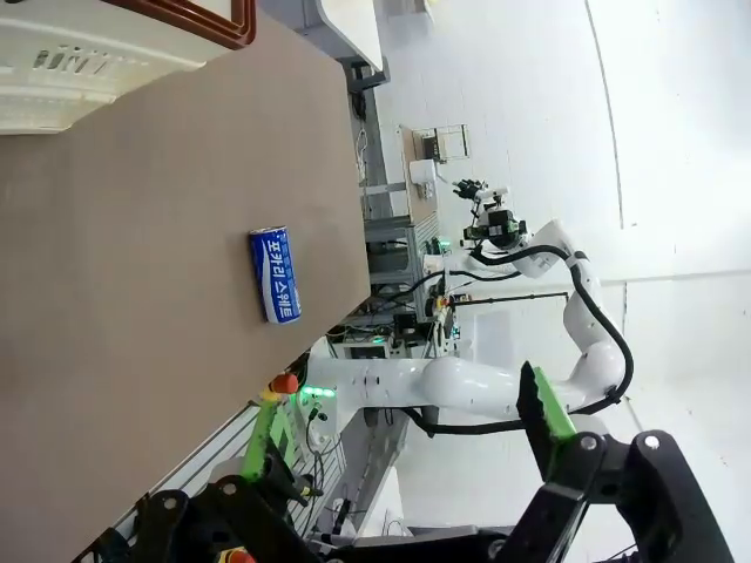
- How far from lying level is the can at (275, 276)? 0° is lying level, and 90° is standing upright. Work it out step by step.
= Ends: lower (283, 324); upper (268, 228)
Axis, upper to lower (right, down, forward): (0.10, 0.96, 0.24)
Up: (0.96, -0.05, -0.28)
Result: 1 degree
